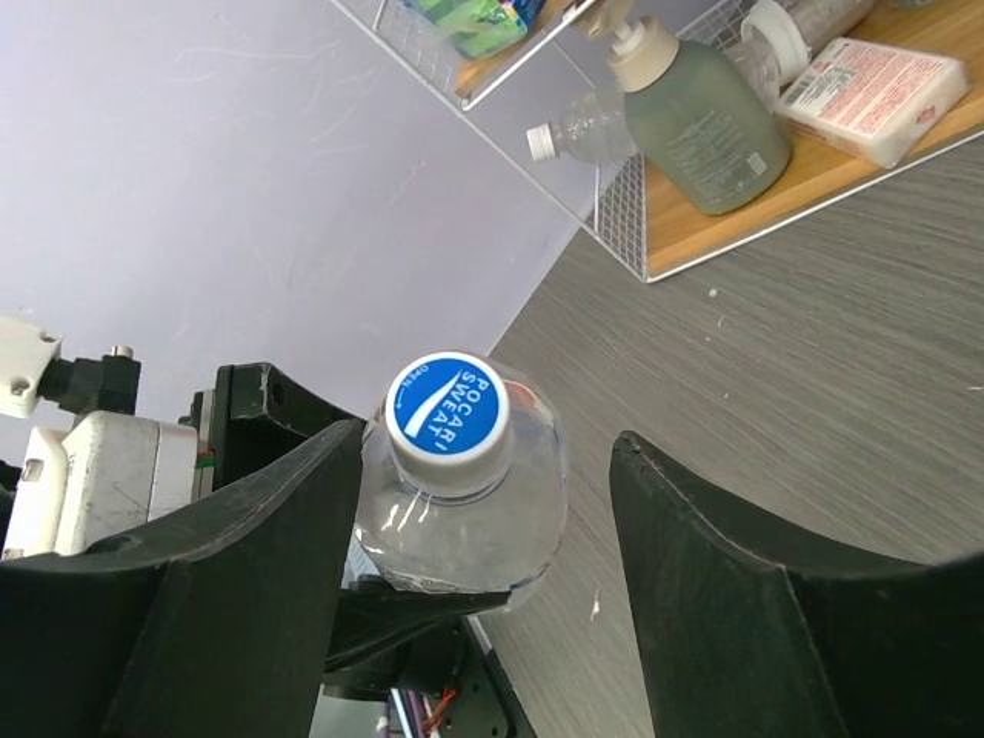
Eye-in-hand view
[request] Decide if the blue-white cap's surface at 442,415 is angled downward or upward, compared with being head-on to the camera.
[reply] Up
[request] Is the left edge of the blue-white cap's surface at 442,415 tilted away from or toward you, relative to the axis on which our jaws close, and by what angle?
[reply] 1 degree away
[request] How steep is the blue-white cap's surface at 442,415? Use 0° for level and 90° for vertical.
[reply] 47 degrees
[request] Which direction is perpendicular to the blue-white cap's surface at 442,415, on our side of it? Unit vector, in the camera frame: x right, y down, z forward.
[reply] x=-0.01, y=-0.36, z=-0.93
